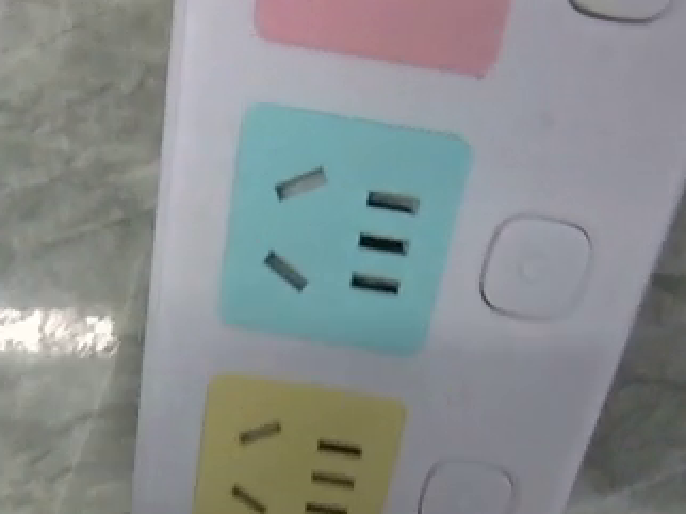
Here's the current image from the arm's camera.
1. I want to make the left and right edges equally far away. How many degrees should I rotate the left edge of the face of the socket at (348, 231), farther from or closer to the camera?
0°.
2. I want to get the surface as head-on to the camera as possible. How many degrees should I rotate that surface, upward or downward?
Turn it 11° upward.
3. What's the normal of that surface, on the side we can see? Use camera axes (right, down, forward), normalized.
[0.00, 0.22, -0.98]
